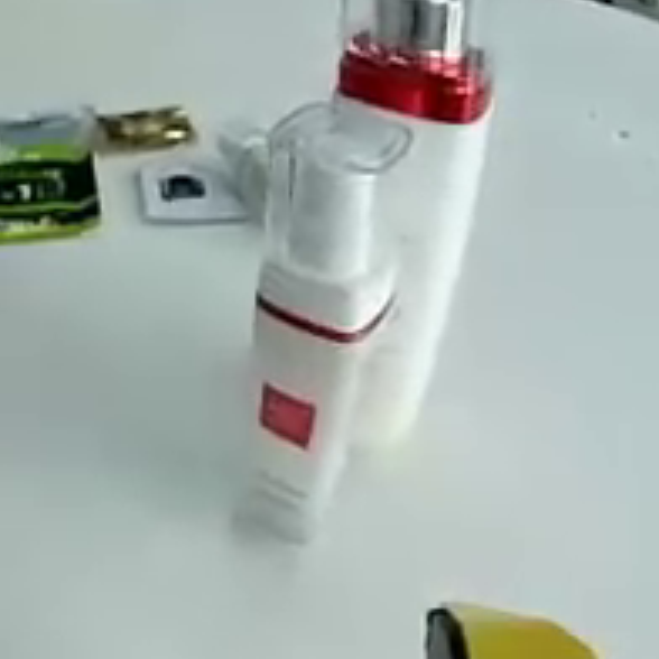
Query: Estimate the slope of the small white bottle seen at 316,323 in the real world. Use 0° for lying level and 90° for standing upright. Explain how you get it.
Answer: Ends: upper 335,106; lower 280,537
Axis, lower to upper (right, down, forward): x=0.12, y=-0.81, z=-0.57
Up: x=0.13, y=-0.77, z=-0.63
Result: 86°.
